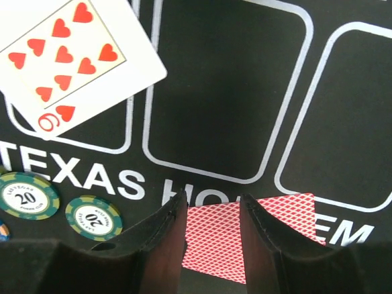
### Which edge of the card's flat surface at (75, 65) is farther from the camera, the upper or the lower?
the lower edge

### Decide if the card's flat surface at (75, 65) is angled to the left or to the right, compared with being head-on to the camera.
to the left

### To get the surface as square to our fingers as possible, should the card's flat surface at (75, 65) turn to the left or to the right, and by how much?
turn it 5° to the right

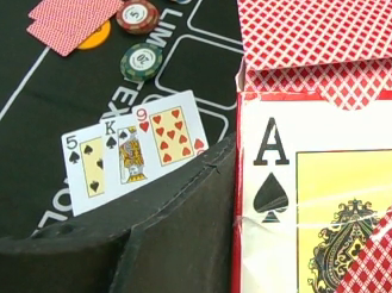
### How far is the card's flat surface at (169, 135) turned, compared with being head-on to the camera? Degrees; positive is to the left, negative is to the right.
16

